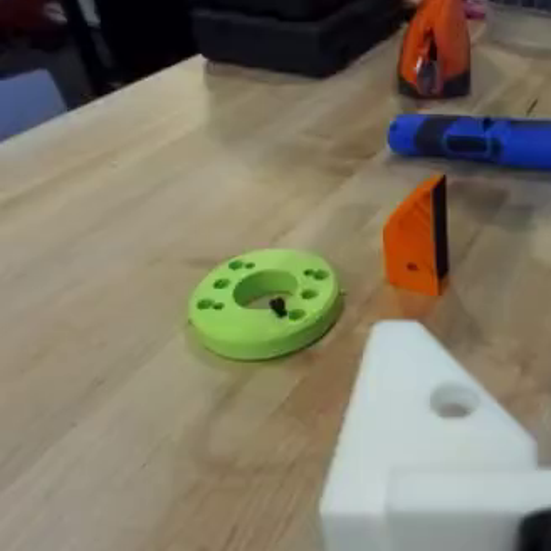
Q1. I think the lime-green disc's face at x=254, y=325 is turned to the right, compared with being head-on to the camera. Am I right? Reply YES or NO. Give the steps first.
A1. Normal (right, down, forward): [-0.19, -0.76, -0.61]
Result: NO

